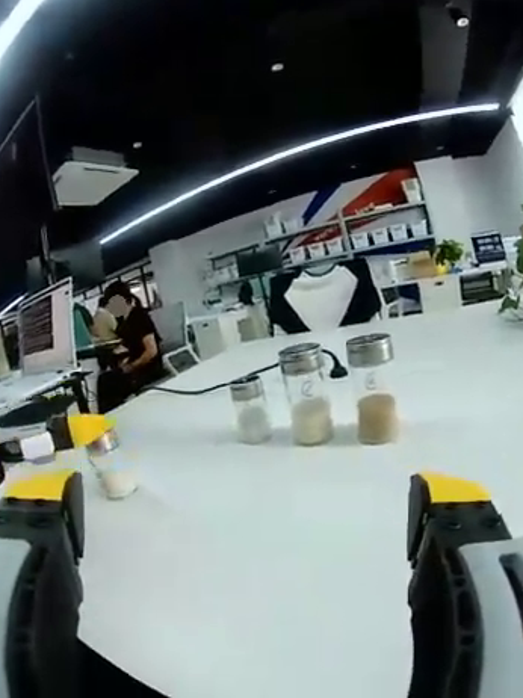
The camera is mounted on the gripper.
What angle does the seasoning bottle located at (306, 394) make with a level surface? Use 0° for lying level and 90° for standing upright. 89 degrees.
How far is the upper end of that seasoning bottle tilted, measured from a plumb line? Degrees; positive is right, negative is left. 1
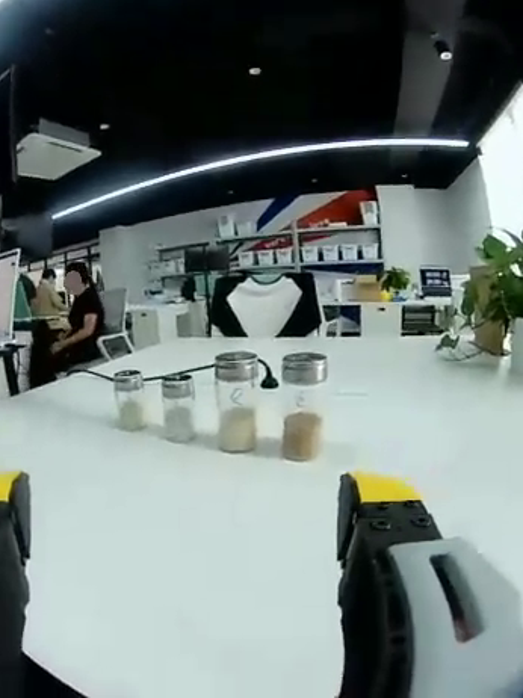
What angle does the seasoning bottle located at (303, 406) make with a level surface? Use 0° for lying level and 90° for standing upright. 89 degrees.
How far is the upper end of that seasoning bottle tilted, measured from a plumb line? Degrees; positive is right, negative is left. 1
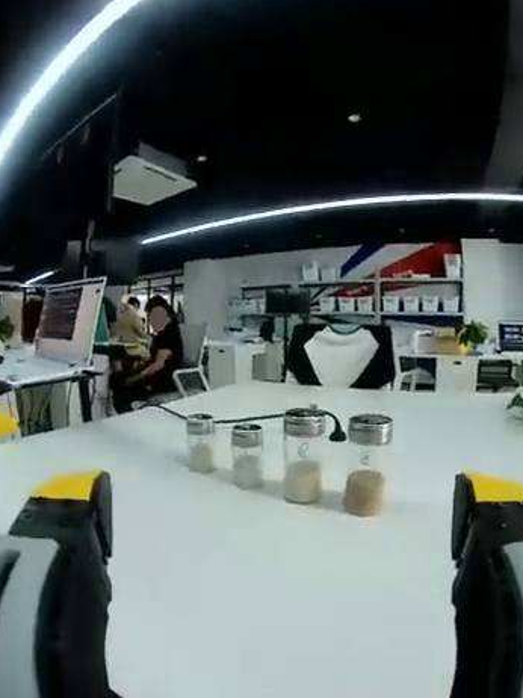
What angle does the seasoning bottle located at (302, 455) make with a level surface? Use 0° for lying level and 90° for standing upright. 88 degrees.
